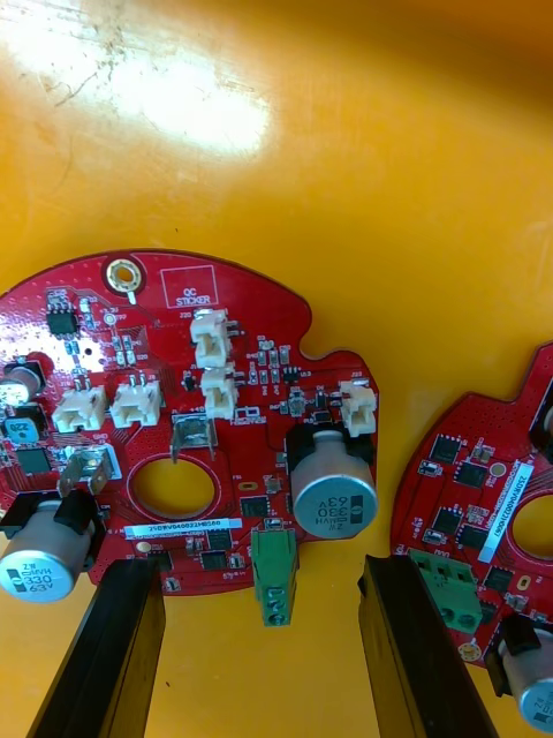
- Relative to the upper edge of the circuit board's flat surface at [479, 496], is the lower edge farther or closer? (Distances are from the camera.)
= farther
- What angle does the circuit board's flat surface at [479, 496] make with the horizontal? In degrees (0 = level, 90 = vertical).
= 6 deg
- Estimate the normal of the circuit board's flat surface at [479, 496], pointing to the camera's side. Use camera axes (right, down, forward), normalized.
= x=-0.07, y=0.31, z=-0.95
